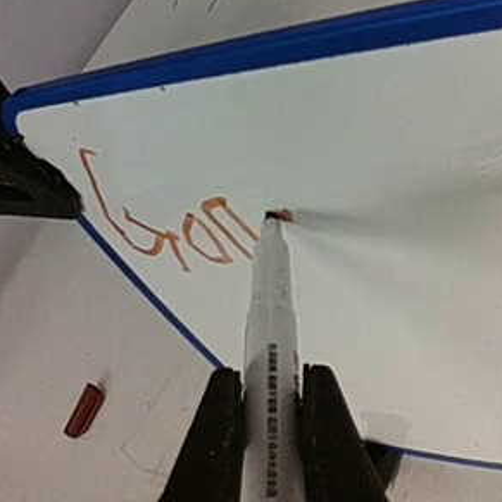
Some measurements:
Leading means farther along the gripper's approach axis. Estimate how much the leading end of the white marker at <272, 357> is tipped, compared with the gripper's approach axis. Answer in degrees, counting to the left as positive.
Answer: 0
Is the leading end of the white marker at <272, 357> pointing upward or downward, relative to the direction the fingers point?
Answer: Down.
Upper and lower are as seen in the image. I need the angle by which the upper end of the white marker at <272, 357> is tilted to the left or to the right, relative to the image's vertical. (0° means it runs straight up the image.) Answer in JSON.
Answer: {"direction": "none", "degrees": 0}
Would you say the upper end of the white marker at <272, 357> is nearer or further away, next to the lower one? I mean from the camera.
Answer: Further away.
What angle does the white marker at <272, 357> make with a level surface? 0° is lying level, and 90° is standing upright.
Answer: 28°.
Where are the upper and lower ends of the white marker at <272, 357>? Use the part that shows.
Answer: <272, 213> and <272, 501>
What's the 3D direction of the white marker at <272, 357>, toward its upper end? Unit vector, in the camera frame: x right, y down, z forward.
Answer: (0.03, -0.50, 0.87)
